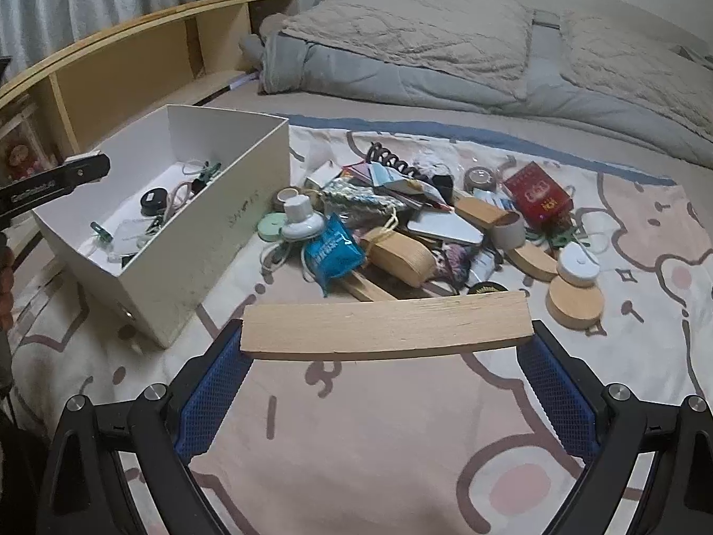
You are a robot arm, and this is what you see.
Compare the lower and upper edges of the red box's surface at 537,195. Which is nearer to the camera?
lower

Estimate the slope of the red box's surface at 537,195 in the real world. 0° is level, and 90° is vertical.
35°

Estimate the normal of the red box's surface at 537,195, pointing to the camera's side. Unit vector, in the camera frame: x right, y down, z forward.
x=-0.60, y=-0.42, z=-0.68

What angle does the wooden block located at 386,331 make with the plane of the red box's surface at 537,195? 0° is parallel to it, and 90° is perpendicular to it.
32°

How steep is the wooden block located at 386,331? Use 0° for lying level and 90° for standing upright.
2°

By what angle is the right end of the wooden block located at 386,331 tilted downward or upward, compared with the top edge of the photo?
up by 5°

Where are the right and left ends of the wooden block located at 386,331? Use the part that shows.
530,312 and 240,336

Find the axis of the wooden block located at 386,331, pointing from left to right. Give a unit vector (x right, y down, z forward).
x=1.00, y=-0.07, z=-0.07

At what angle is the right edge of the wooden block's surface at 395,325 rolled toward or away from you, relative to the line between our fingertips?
toward by 1°

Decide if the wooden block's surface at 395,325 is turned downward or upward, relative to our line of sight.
up

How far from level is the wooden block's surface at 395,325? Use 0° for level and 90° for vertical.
16°

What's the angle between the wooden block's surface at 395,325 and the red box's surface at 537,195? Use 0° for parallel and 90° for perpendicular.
32°

